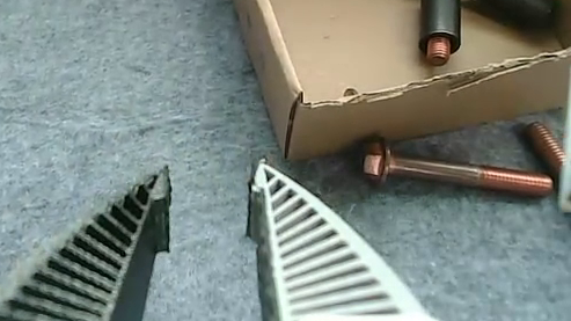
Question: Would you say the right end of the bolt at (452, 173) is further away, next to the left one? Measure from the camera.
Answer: yes

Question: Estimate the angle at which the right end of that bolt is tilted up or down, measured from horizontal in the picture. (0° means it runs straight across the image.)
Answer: down by 8 deg

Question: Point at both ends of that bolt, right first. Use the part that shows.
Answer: (553, 187) and (364, 160)

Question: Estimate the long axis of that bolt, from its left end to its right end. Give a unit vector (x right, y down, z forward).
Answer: x=0.99, y=0.14, z=0.10

